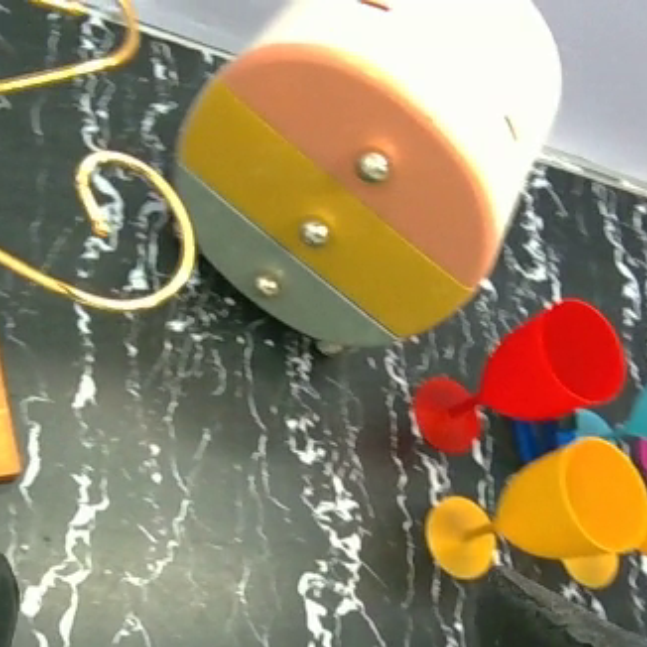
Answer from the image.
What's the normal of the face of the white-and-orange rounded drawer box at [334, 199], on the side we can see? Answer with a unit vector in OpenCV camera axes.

(-0.38, 0.65, -0.65)

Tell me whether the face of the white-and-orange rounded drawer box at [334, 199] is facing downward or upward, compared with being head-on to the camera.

downward

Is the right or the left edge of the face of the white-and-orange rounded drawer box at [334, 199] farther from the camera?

the left edge

